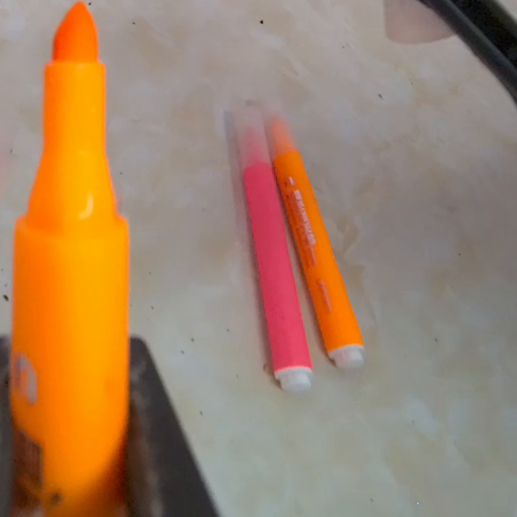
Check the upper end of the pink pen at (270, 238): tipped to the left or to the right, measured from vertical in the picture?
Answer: To the left.
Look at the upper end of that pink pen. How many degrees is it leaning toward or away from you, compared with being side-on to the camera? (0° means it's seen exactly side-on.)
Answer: Away from me by 30°.
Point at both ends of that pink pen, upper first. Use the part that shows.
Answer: (246, 105) and (297, 391)
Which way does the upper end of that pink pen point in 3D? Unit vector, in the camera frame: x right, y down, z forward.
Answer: x=-0.11, y=-0.88, z=0.46
